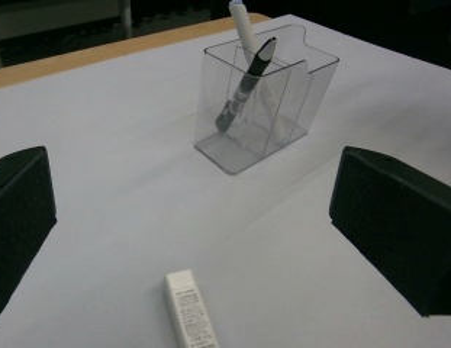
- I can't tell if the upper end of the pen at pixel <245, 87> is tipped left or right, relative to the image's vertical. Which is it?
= Right.
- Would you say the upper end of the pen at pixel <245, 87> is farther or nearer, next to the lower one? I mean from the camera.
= Nearer.
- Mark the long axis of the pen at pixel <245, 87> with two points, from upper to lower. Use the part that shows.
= <275, 38> and <219, 130>
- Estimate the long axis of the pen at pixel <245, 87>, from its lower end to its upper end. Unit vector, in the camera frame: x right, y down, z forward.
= (0.38, -0.49, -0.79)
